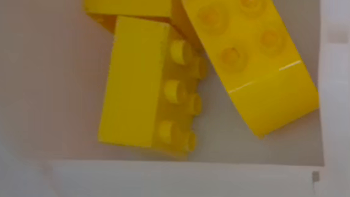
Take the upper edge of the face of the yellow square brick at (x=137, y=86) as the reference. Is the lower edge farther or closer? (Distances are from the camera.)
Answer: closer
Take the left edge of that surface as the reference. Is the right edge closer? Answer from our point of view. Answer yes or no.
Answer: yes
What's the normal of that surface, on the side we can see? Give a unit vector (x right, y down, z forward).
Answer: (-0.40, -0.27, -0.87)
